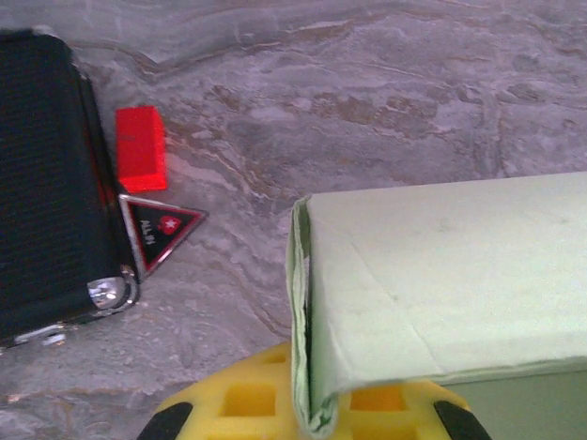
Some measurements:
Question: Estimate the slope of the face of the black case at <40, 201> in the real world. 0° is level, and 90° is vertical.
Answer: 1°

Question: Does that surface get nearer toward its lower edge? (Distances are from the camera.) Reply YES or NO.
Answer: YES

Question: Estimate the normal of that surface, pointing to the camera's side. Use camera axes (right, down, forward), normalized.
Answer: x=0.10, y=-0.28, z=-0.95

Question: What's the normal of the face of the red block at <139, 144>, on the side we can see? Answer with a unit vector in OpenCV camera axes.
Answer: x=0.13, y=-0.28, z=-0.95

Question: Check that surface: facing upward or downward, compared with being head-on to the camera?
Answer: up

